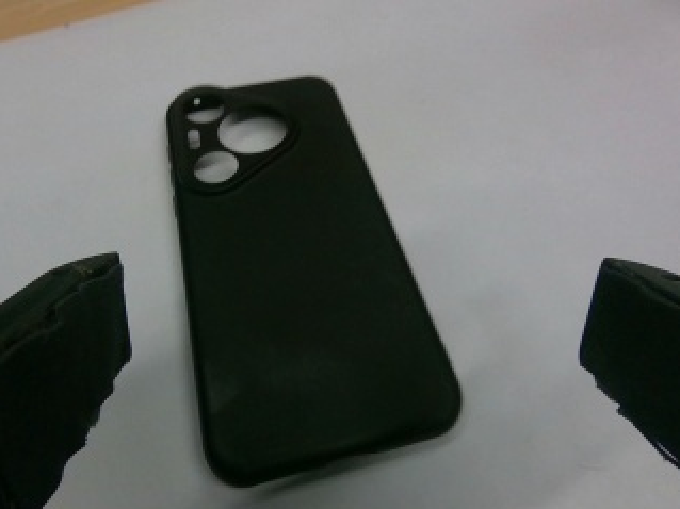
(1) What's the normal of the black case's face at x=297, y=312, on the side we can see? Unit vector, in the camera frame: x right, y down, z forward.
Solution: x=0.06, y=-0.53, z=-0.85
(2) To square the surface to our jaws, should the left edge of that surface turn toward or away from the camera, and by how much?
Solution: 0°.
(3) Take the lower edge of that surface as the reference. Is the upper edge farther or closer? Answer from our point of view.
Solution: Farther.
